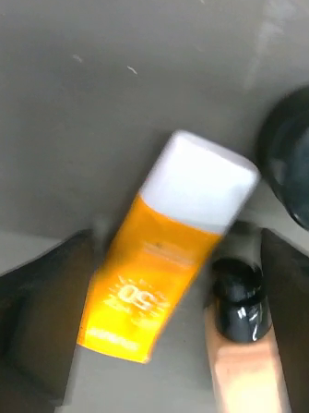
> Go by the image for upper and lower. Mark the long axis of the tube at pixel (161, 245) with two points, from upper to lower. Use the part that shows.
(217, 142) and (99, 357)
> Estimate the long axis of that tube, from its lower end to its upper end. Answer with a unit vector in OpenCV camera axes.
(0.42, -0.81, -0.41)
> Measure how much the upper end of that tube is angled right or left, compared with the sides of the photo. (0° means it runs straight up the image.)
Right by 29 degrees
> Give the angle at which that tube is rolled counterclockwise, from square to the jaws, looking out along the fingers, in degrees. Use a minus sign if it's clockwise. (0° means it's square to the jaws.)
-29
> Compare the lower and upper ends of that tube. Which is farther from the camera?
Lower
